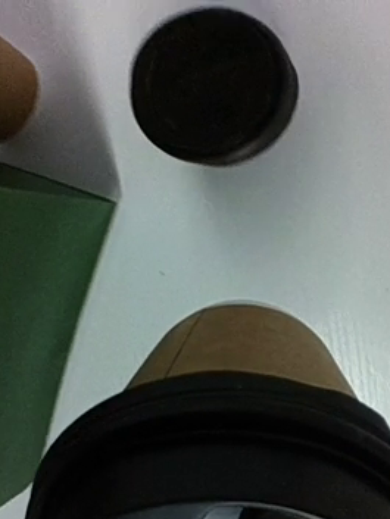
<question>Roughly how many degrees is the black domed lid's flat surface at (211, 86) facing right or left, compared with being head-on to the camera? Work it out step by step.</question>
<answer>Normal (right, down, forward): [-0.26, 0.17, -0.95]
Result: 14 deg left</answer>
